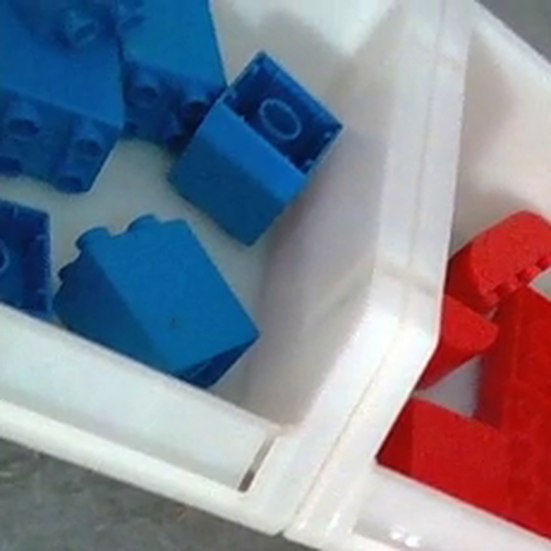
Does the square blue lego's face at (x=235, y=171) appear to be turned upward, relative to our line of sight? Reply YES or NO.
NO
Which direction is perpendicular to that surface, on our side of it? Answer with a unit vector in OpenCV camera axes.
(-0.41, 0.60, -0.69)
